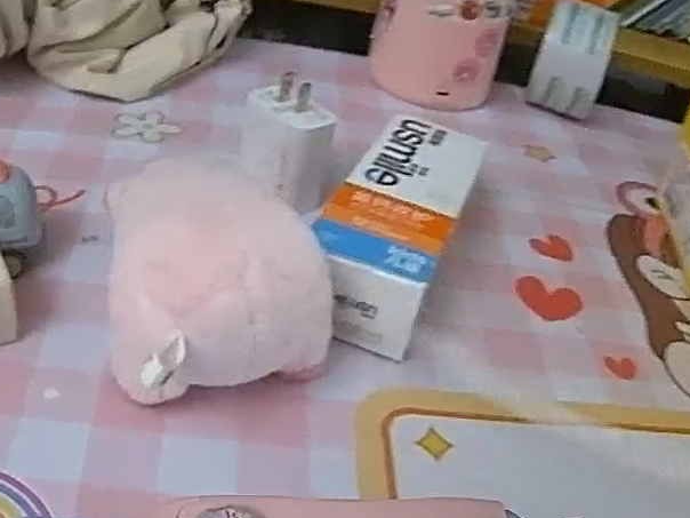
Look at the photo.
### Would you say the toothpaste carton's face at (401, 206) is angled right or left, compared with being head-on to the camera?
Right.

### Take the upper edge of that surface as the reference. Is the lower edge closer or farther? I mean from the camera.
Closer.

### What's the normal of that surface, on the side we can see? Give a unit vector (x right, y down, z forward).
x=0.18, y=-0.80, z=-0.57

